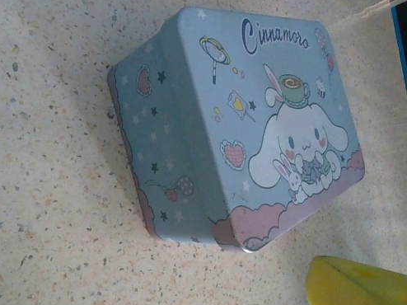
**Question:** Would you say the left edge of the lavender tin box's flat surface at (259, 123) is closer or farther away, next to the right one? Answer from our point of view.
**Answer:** Closer

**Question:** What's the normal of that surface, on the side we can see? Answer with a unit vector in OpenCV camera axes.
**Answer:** (0.71, -0.18, -0.69)

